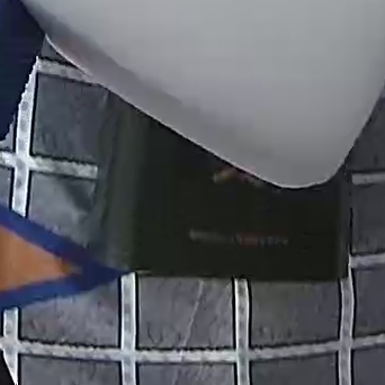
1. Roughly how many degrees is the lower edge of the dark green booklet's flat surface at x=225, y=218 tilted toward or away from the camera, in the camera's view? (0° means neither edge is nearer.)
2° away from the camera.
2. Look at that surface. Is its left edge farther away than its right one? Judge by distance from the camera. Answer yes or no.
No.
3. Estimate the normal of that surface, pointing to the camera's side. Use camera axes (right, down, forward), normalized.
[0.19, 0.00, -0.98]
